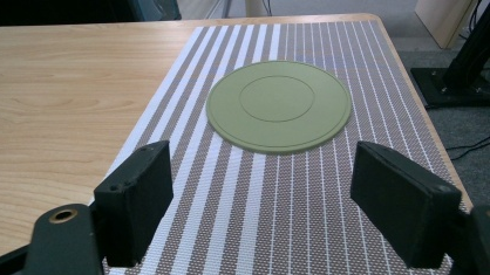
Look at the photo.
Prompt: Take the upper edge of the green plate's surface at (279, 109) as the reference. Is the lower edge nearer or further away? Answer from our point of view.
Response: Nearer

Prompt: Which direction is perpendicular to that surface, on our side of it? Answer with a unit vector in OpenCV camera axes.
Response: x=-0.09, y=-0.68, z=-0.73

